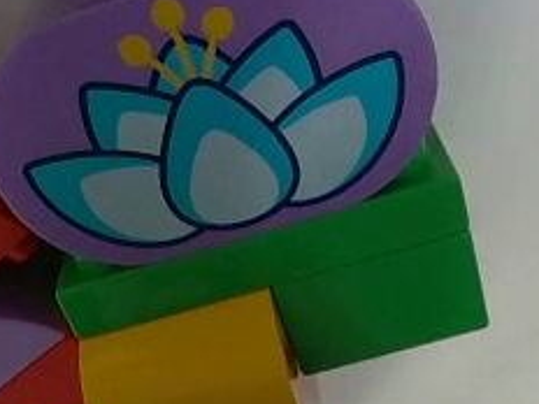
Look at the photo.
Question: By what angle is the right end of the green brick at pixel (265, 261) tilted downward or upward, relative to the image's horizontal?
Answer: Up by 16 degrees.

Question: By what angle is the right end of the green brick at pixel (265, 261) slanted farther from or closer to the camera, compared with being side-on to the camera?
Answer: Closer by 6 degrees.

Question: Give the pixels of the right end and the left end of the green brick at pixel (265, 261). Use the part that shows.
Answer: (467, 205) and (65, 318)

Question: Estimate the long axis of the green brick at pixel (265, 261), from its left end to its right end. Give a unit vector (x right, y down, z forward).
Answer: [0.96, -0.27, -0.08]

